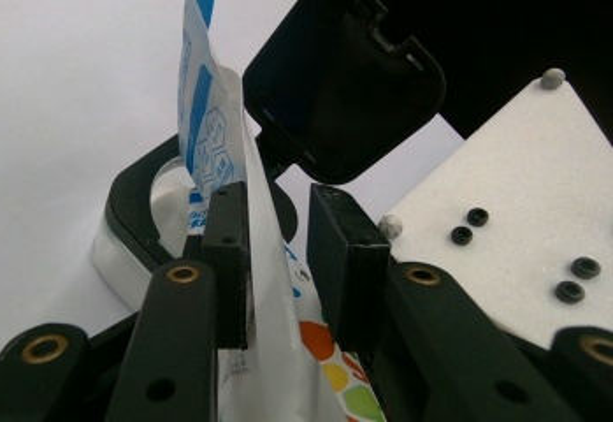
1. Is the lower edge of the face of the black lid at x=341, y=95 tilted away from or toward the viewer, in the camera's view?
Away from the viewer
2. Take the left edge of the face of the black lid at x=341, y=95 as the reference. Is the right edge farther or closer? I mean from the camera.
Closer
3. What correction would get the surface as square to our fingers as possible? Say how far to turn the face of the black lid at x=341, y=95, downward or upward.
Turn it upward by 13°
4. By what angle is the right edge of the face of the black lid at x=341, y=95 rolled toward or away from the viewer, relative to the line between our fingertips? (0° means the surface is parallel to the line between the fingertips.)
Toward the viewer by 28°
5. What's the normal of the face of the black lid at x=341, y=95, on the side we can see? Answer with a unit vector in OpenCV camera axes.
[-0.34, 0.44, -0.83]
